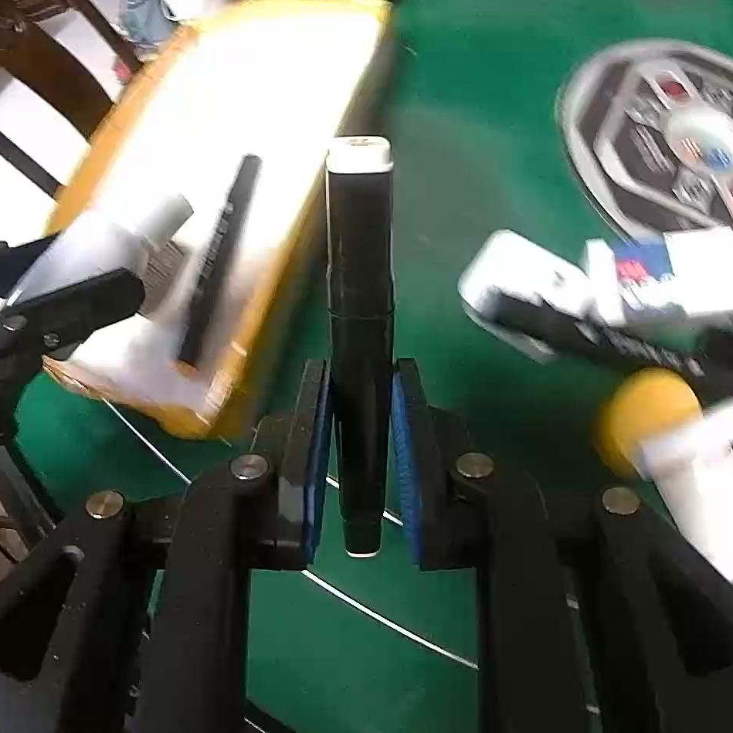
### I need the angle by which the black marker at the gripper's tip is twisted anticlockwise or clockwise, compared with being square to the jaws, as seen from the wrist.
0 degrees.

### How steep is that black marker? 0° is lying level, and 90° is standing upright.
48 degrees.

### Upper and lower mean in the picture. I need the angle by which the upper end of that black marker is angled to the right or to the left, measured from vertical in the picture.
0 degrees.

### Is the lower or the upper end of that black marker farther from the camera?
Lower.

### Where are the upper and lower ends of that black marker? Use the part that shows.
(360, 137) and (362, 558)

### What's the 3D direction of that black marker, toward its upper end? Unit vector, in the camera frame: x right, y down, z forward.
[0.00, -0.82, -0.57]

